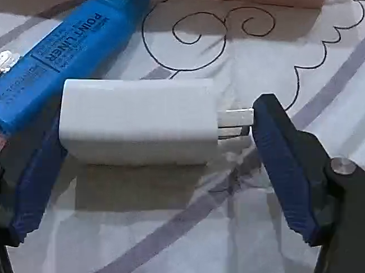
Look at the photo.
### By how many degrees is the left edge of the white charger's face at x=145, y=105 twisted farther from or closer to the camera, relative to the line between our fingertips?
Farther from the camera by 2°.

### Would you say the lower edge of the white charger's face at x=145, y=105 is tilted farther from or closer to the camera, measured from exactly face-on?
Closer to the camera.

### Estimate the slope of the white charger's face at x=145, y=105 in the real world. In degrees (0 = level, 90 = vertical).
10°.

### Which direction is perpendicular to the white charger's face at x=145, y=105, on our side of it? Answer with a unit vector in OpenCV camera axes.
x=0.03, y=-0.22, z=-0.97

